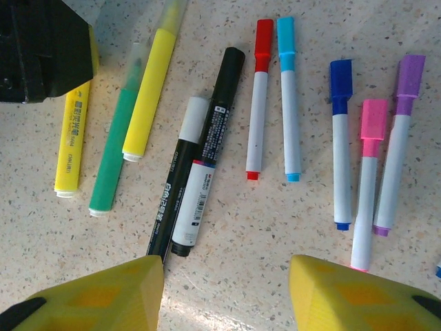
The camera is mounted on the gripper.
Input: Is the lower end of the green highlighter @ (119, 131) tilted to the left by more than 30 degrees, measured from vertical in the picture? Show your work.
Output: Ends: lower (97, 216); upper (142, 45)
Result: No.
